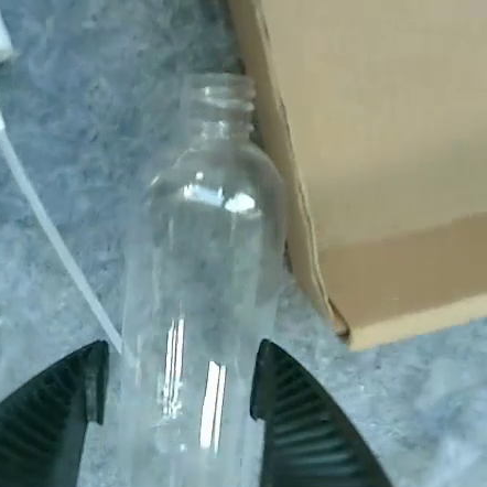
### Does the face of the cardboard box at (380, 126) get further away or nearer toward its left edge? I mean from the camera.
nearer

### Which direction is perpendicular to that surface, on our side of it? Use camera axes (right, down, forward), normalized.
(0.19, 0.24, -0.95)

